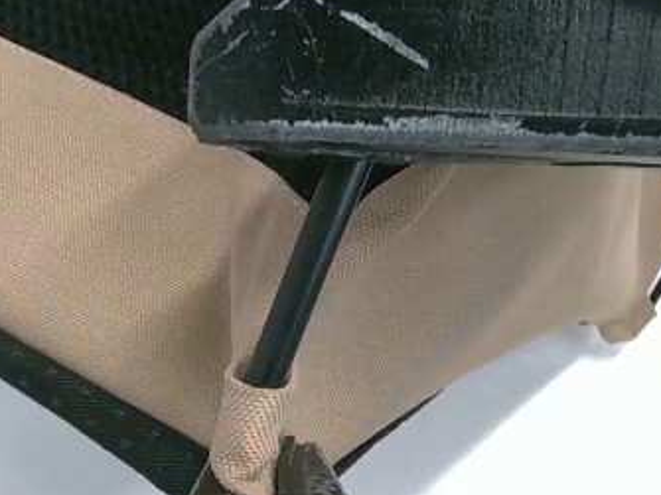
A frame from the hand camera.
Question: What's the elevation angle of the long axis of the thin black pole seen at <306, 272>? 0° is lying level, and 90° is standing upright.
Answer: 43°.

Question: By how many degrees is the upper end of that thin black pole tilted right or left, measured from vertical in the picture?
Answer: Right by 21°.

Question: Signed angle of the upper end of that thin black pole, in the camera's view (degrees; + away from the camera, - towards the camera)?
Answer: -12

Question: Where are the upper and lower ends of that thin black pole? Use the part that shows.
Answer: <353, 152> and <261, 389>

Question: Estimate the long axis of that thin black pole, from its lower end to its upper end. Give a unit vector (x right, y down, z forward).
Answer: x=0.36, y=-0.92, z=-0.17

